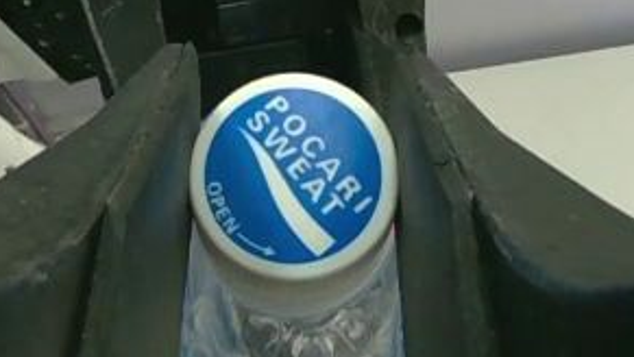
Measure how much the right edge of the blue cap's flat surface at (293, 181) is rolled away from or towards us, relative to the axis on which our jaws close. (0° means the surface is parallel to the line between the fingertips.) Towards by 2 degrees.
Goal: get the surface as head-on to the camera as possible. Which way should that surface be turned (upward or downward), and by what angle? Turn it down by 7 degrees.
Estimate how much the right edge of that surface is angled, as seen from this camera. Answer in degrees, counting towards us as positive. 2
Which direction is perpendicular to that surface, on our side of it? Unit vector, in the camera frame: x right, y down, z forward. x=-0.02, y=-0.12, z=-0.99
